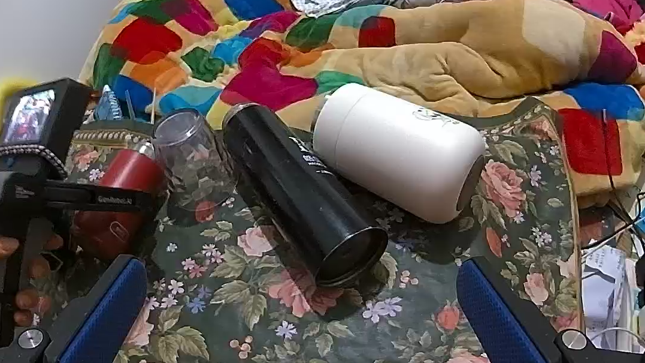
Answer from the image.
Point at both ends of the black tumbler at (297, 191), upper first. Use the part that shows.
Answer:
(236, 104) and (359, 276)
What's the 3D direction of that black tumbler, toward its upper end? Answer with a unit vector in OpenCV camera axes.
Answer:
(-0.49, -0.60, 0.63)
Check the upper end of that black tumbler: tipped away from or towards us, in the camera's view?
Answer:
Away
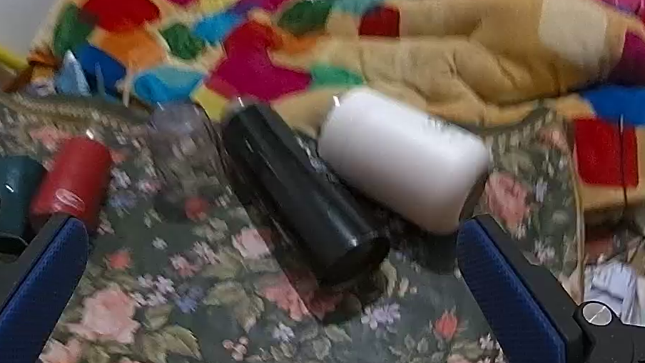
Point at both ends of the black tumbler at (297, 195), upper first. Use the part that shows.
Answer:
(233, 111) and (363, 277)
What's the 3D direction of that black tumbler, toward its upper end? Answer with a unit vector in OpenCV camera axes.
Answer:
(-0.52, -0.59, 0.61)
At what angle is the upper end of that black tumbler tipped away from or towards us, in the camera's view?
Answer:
Away by 41°
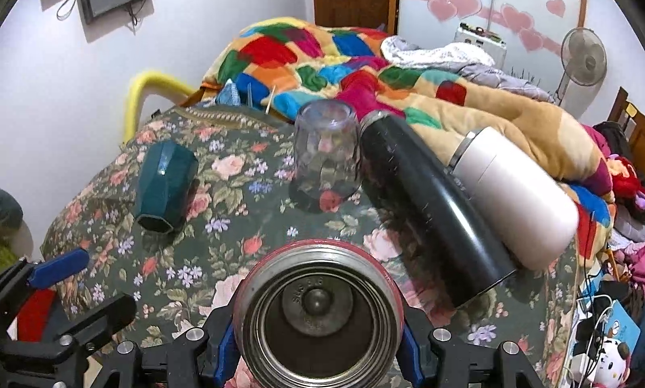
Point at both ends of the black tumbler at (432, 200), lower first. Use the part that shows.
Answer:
(488, 290) and (365, 116)
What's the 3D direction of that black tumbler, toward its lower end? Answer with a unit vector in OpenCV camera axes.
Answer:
(0.31, 0.70, -0.64)
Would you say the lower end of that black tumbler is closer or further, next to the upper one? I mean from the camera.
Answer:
Closer
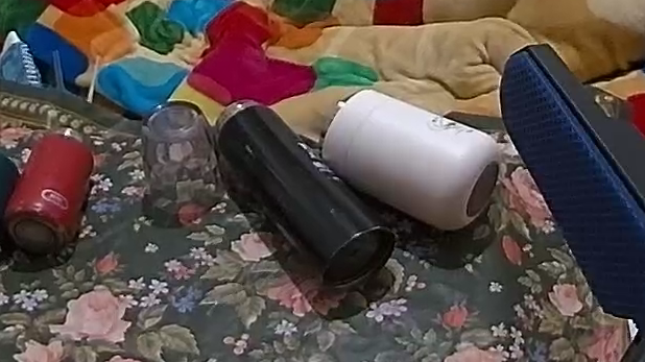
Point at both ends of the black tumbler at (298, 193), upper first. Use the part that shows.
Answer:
(225, 110) and (374, 274)
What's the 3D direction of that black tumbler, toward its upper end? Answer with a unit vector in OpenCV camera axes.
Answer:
(-0.52, -0.56, 0.64)
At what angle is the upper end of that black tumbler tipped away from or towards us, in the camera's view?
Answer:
Away by 42°
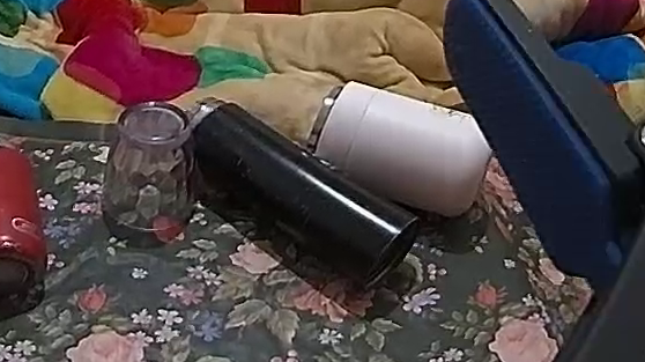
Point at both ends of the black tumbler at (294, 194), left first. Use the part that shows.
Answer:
(195, 116) and (396, 267)
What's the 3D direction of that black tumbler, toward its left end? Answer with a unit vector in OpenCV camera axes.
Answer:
(-0.74, -0.56, 0.38)
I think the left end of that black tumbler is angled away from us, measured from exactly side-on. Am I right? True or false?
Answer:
True
